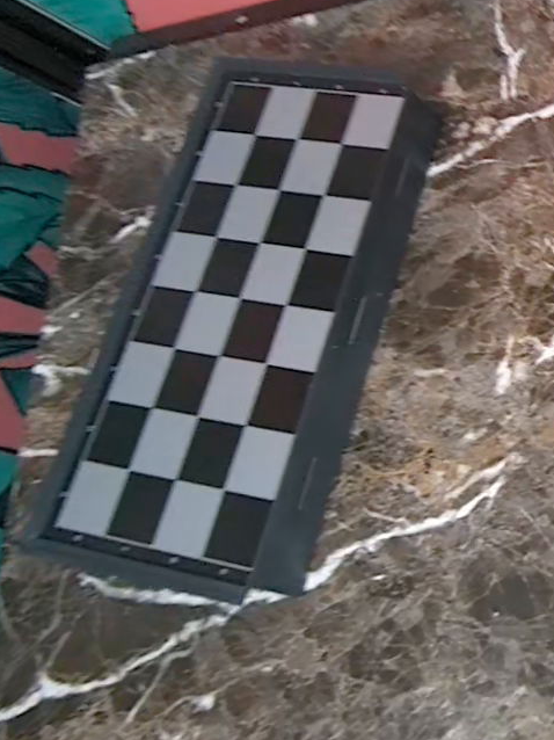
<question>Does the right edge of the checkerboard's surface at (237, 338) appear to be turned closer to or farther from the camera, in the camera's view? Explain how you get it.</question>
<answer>Normal (right, down, forward): [-0.64, -0.19, -0.74]
Result: closer</answer>
